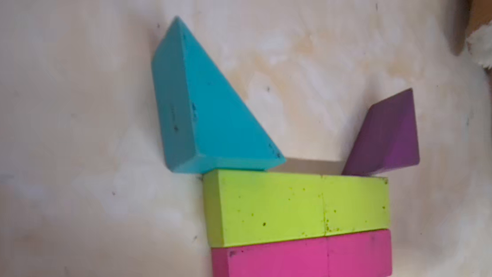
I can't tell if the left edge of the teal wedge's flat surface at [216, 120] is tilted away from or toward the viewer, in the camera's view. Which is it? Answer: toward
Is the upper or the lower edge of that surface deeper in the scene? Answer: upper
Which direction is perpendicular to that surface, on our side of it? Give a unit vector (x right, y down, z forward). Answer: (0.54, -0.26, -0.80)
